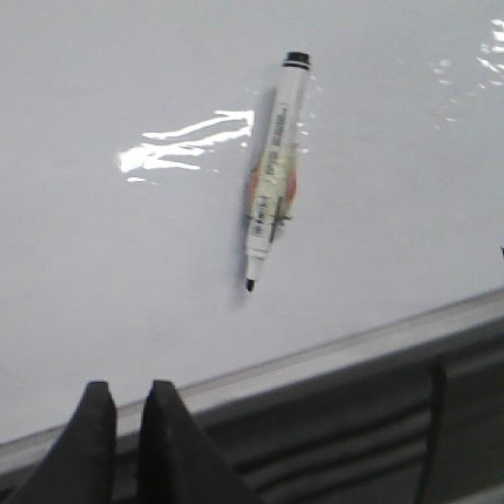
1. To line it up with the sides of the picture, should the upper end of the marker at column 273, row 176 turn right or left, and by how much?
turn it 11° left
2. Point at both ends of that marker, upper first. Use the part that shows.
column 298, row 52 and column 250, row 291
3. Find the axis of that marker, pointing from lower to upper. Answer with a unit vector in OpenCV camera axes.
(0.19, -0.98, -0.01)
